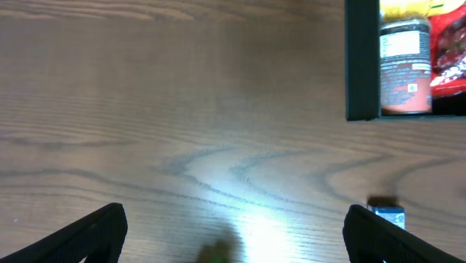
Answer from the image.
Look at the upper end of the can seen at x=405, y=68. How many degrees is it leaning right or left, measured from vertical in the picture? 2 deg right
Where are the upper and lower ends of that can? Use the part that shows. x=407, y=19 and x=404, y=114
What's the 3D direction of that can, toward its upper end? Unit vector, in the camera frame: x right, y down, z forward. (0.01, -1.00, -0.02)
